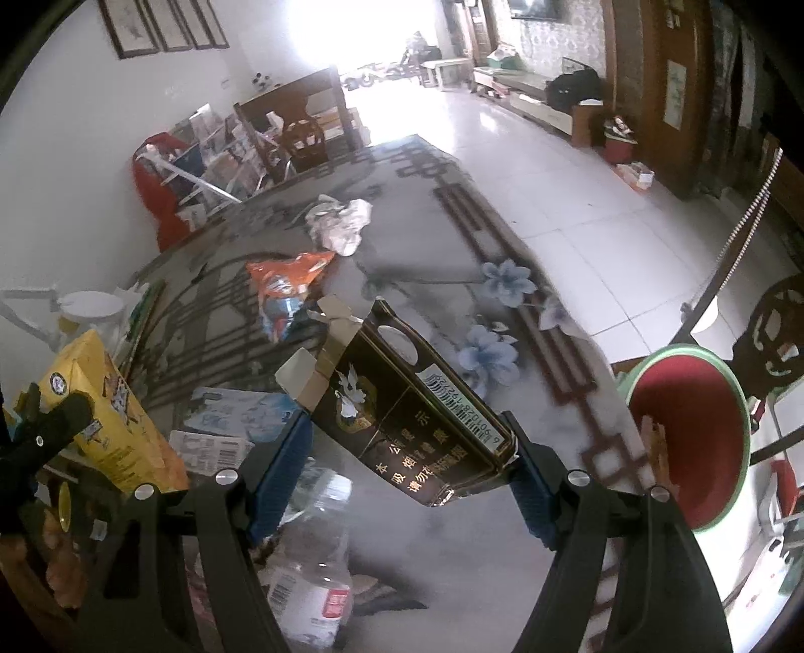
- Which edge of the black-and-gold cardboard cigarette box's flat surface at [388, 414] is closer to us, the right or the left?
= right
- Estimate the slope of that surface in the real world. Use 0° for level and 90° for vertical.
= 50 degrees
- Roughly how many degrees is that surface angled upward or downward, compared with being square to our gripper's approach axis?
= down by 5 degrees
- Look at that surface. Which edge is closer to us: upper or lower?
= upper
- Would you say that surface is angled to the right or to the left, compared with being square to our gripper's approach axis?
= left
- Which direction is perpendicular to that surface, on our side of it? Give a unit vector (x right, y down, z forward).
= [-0.44, 0.27, -0.86]
